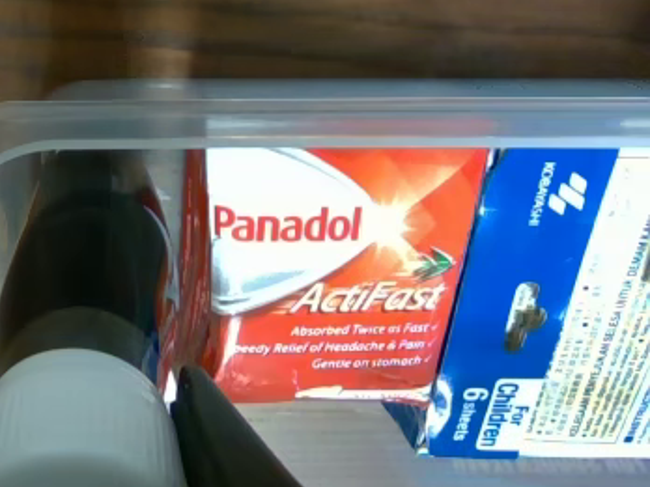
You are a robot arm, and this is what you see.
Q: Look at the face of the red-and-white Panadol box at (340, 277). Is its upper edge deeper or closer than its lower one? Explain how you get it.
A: Normal (right, down, forward): (0.40, 0.36, -0.84)
Result: Closer
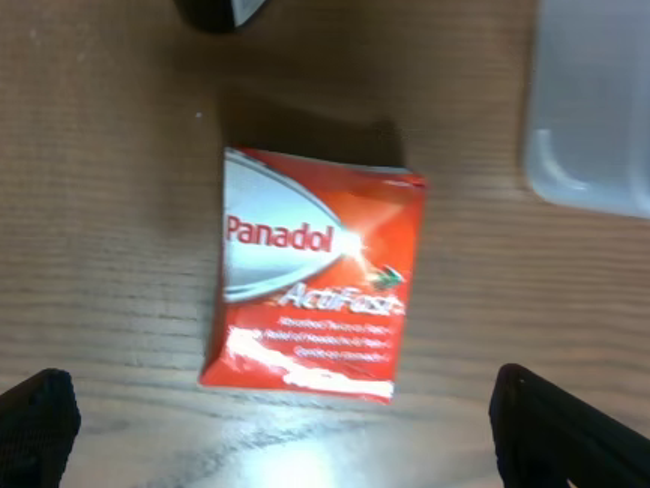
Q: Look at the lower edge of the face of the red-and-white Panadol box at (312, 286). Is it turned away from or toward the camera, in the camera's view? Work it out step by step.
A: Normal (right, down, forward): (0.16, 0.14, -0.98)
Result: Away from the camera
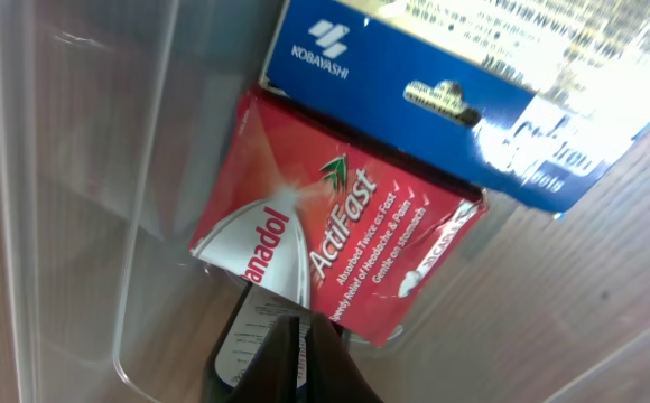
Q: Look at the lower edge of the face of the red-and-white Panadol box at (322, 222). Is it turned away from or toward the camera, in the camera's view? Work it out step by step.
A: Normal (right, down, forward): (-0.16, 0.36, -0.92)
Result: Away from the camera
